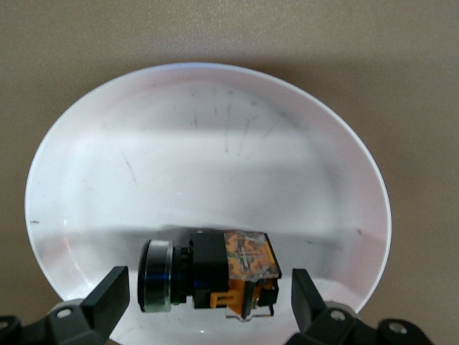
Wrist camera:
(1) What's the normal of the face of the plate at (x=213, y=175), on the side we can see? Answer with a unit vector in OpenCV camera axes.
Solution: (-0.05, 0.38, -0.92)
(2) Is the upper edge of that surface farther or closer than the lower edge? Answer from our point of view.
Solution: Closer
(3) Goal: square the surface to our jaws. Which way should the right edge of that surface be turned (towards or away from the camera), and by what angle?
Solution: Turn it 3° away from the camera
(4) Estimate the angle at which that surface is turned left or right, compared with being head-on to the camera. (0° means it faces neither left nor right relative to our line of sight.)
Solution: 6° left
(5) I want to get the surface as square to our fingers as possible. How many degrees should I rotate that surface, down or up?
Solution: Turn it 16° up
